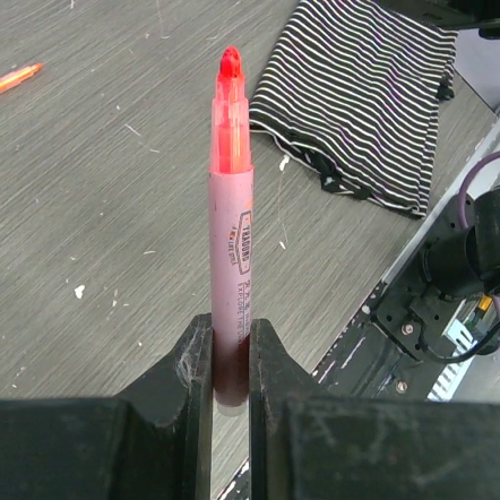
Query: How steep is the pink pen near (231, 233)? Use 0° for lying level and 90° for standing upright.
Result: 40 deg.
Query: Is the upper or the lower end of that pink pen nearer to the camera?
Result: Upper.
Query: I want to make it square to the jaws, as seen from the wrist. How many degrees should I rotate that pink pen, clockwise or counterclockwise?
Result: Turn it 1 deg CW.
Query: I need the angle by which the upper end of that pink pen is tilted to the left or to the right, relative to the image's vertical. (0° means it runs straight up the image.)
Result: 0 deg.
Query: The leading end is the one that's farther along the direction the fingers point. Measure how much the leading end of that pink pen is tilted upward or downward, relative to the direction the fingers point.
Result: 68 deg up.
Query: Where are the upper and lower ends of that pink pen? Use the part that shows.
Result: (230, 48) and (233, 406)
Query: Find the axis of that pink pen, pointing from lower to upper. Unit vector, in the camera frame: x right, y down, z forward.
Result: x=0.01, y=-0.90, z=-0.43
